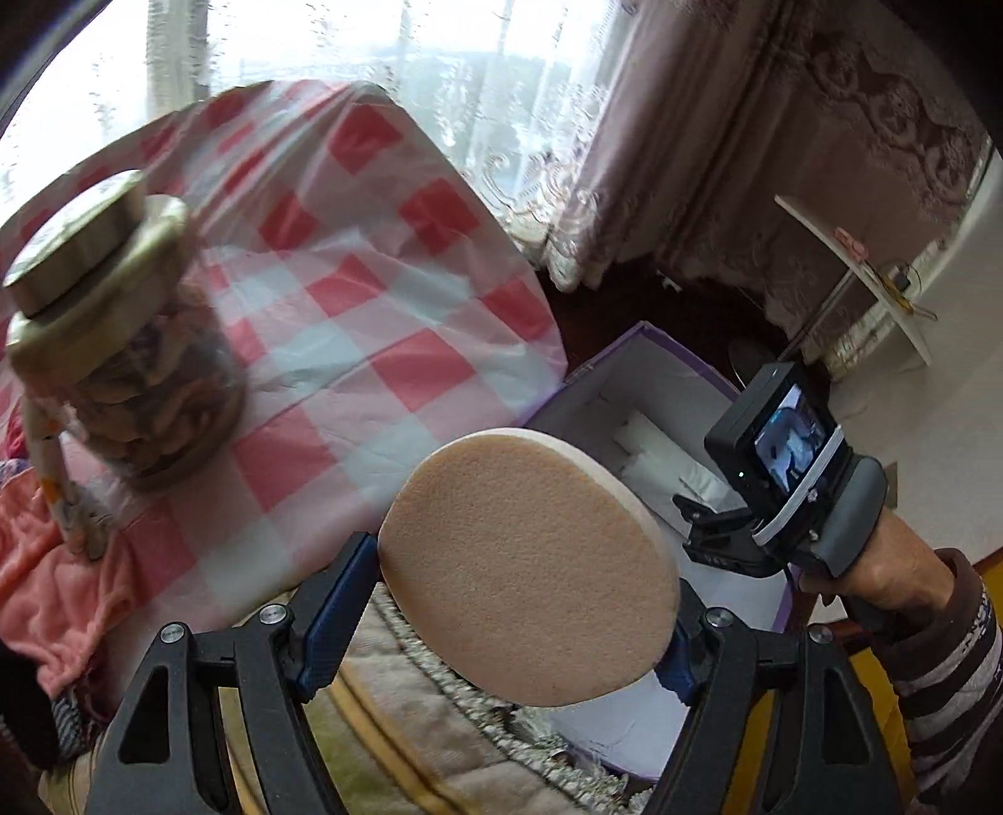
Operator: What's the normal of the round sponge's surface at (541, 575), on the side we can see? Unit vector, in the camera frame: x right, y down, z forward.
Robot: [-0.50, 0.02, -0.87]
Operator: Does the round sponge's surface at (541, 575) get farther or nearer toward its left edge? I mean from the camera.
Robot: Farther.
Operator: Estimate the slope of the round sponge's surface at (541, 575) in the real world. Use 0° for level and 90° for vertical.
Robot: 53 deg.
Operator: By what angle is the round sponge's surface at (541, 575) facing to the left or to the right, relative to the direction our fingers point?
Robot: Left by 32 deg.
